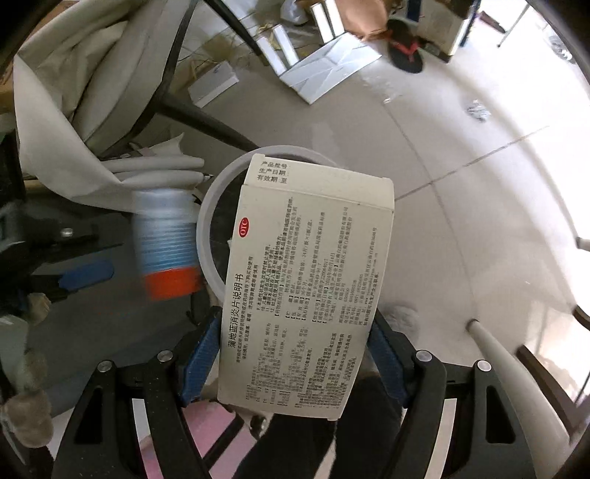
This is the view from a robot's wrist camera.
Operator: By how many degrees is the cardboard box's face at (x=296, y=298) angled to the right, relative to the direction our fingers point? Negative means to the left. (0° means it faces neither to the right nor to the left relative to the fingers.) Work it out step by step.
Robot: Normal (right, down, forward): x=-0.01, y=0.00, z=-1.00
Fingers: x=-0.01, y=-0.21, z=0.98
Result: -2
